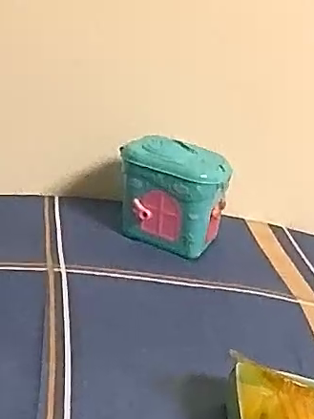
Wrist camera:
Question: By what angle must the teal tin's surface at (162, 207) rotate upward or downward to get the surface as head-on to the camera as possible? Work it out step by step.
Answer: Normal (right, down, forward): x=-0.36, y=0.37, z=-0.85
Result: turn it up by 23 deg

